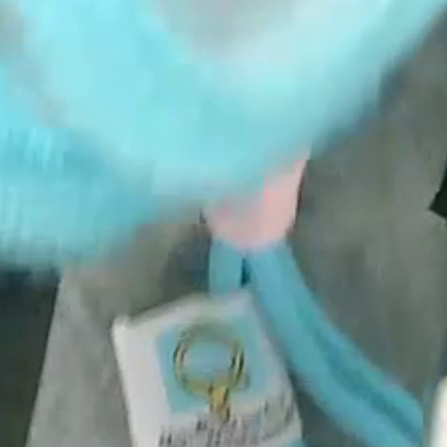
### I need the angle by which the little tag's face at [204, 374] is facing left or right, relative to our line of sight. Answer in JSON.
{"direction": "right", "degrees": 14}

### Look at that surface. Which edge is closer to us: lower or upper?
upper

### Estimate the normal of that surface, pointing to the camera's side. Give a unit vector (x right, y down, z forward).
x=0.25, y=0.10, z=-0.96

